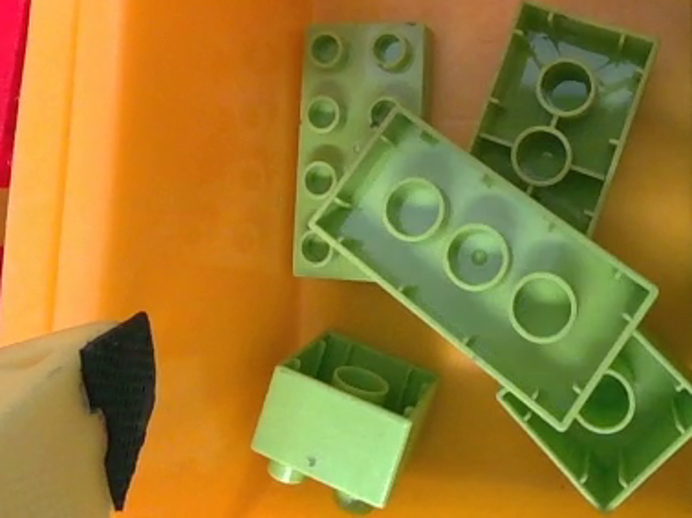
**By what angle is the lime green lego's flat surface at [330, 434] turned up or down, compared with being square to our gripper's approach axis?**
31° up.

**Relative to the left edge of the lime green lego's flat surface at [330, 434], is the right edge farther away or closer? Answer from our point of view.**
Closer.

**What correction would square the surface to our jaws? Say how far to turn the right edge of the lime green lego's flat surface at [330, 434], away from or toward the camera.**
Turn it 10° away from the camera.

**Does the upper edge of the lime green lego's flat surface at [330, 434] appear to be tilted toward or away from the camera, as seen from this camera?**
Toward.

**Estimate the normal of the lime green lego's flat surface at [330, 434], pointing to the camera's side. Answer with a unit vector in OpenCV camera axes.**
x=-0.30, y=0.14, z=-0.94

